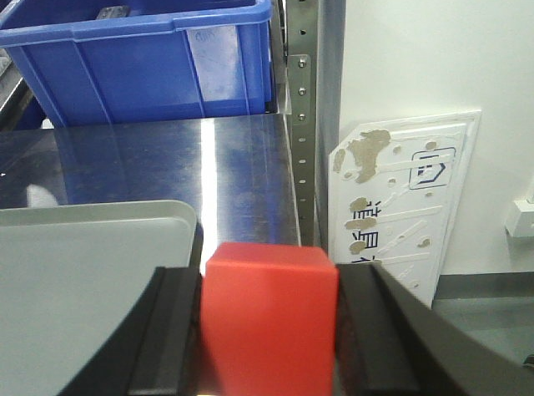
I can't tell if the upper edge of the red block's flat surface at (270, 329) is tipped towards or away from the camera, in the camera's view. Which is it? Towards the camera
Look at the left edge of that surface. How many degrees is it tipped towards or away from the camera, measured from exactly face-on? Towards the camera by 4 deg
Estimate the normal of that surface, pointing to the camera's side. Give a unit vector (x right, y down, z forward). x=0.05, y=0.19, z=-0.98
